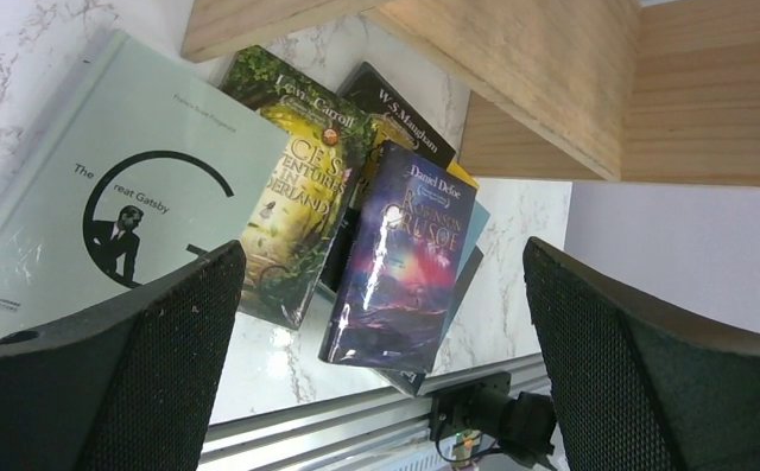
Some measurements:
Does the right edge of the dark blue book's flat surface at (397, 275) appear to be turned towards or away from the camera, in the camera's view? away
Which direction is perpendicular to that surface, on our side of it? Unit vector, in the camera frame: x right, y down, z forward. [0.65, 0.12, -0.75]
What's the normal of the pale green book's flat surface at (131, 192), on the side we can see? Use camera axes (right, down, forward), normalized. [0.55, 0.06, -0.83]
